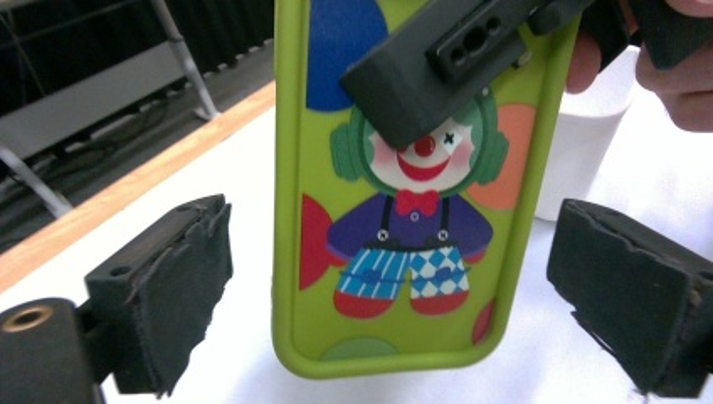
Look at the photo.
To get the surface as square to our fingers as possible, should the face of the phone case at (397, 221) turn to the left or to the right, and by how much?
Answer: Turn it 11° to the left
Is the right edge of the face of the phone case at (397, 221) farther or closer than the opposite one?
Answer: Farther
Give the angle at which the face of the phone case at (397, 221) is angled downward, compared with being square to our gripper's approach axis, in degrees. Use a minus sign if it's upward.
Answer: 0
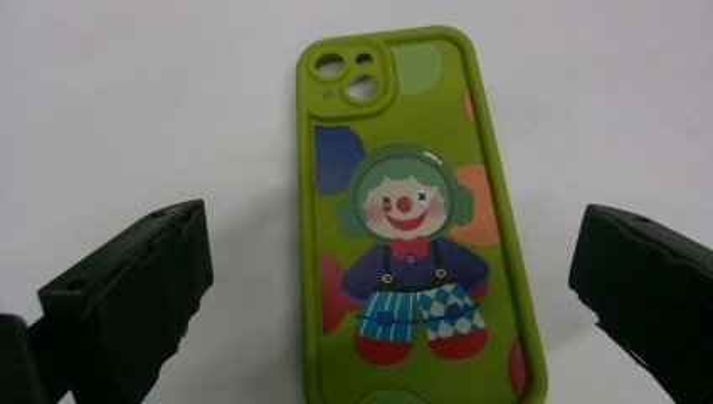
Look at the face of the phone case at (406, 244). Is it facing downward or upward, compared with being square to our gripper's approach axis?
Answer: Upward
